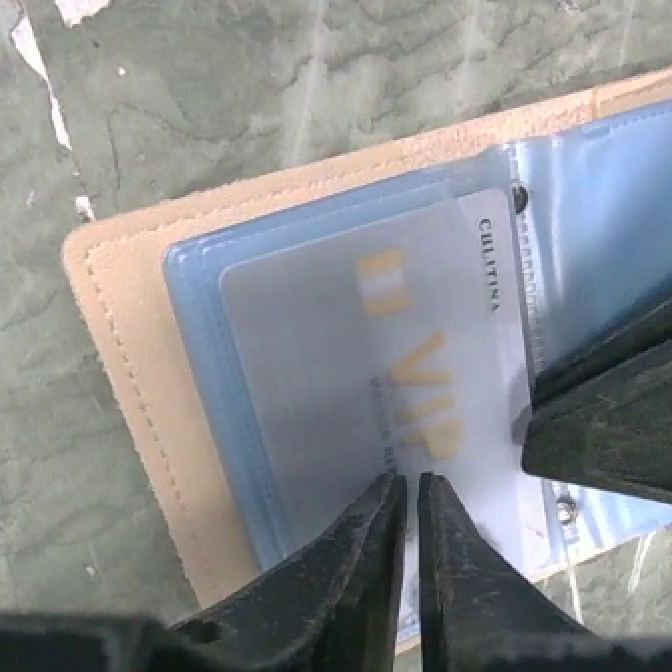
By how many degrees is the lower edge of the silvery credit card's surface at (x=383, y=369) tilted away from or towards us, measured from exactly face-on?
17 degrees away
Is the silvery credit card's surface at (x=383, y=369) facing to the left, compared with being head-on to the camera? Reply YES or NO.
NO
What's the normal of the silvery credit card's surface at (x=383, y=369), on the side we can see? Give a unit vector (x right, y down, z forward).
x=0.28, y=0.24, z=-0.93
